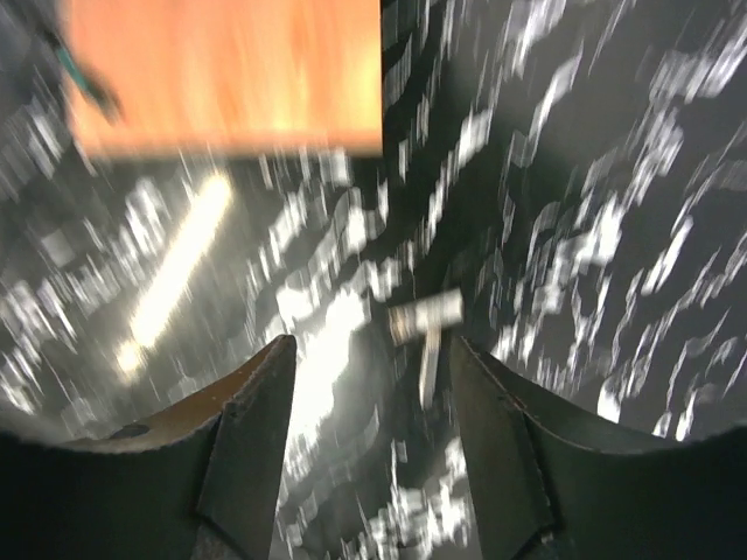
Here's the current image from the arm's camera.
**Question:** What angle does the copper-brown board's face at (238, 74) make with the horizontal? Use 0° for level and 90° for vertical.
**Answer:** 1 degree

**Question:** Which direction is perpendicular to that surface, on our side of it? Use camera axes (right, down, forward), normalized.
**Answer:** x=-0.01, y=0.12, z=-0.99

